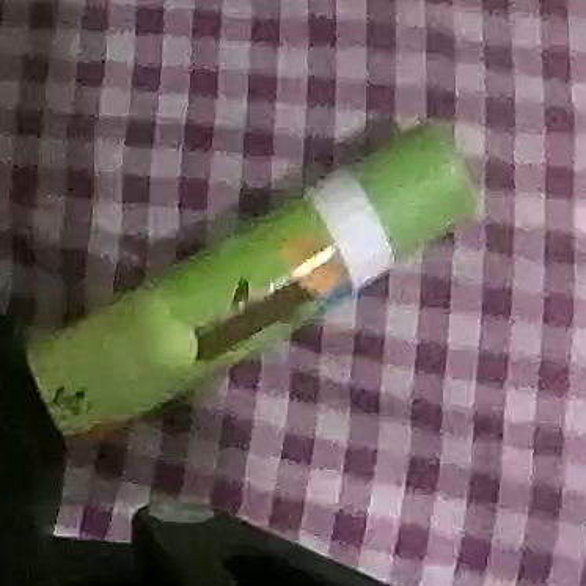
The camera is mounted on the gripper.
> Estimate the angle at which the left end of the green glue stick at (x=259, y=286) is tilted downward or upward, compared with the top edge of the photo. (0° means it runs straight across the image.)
32° down
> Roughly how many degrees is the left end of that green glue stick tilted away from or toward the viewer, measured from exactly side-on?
4° toward
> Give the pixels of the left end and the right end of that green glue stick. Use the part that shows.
(x=49, y=411) and (x=461, y=151)
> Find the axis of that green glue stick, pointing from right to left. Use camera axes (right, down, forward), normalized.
[-0.85, 0.51, -0.09]
